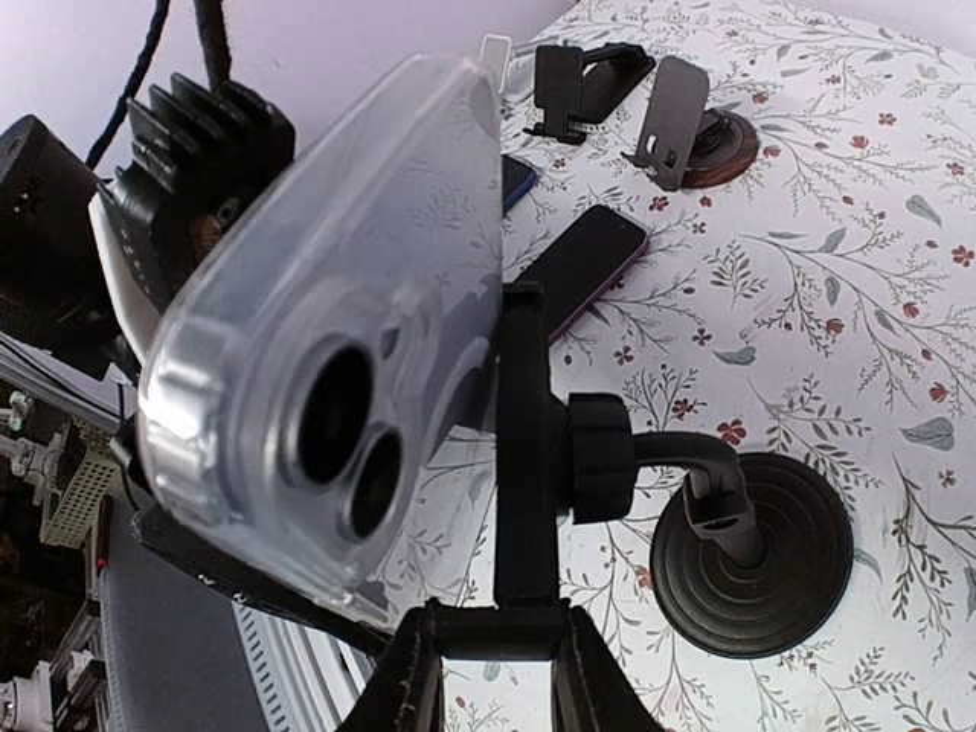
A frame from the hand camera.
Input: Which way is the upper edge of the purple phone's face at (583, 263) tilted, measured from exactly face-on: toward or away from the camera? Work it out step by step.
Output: Normal (right, down, forward): [-0.54, -0.42, -0.73]
Result: Away
